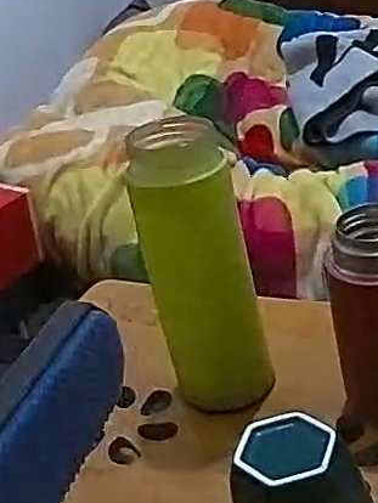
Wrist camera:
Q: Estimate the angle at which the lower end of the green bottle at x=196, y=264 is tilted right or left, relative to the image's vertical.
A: right by 12 degrees
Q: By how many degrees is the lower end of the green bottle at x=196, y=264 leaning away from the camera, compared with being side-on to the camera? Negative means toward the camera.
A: 28
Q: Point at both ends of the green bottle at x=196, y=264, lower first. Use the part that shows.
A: x=231, y=410 and x=168, y=117
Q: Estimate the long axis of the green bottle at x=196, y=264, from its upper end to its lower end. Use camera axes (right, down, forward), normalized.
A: (0.18, 0.88, 0.44)
